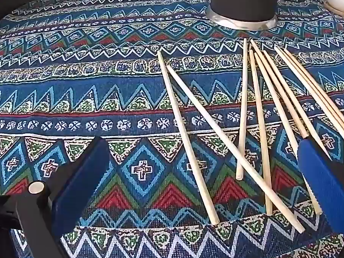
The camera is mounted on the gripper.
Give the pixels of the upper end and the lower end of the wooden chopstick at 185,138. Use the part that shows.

158,50 and 216,224

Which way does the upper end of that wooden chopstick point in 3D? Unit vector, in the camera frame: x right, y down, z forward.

[-0.20, -0.73, 0.65]

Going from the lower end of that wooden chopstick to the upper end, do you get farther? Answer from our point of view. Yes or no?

Yes.

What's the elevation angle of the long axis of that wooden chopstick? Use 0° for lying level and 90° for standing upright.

1°.

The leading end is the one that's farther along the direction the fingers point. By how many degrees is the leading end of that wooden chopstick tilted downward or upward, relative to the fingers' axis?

21° upward.

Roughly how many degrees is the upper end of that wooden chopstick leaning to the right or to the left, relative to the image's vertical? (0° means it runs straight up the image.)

18° to the left.

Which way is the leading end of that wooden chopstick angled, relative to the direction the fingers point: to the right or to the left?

To the left.

